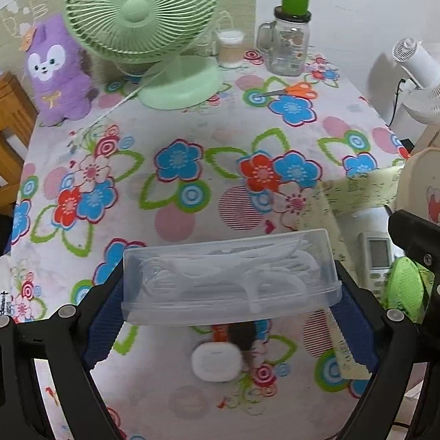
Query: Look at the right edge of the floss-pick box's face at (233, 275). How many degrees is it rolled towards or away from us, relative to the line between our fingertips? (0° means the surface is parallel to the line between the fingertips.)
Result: 6° towards.
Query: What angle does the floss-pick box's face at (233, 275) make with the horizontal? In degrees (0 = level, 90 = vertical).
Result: 5°.
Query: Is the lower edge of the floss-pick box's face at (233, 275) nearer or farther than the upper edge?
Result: Nearer.
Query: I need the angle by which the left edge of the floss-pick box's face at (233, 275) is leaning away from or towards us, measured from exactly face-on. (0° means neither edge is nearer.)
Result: 5° away.
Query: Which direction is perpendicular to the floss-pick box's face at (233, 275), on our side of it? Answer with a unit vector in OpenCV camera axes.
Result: (-0.13, -0.44, -0.89)
